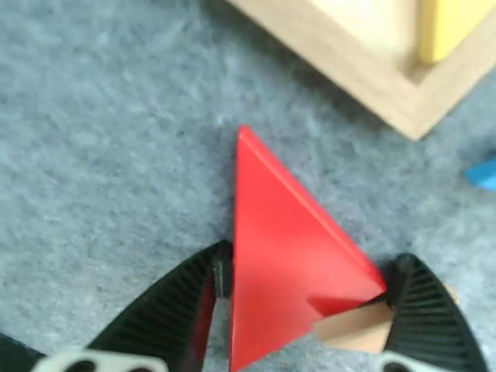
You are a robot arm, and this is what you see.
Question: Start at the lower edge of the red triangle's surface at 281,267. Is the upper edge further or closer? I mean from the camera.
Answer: Closer

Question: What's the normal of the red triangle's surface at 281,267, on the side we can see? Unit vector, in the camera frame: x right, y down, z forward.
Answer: [-0.07, 0.53, -0.85]

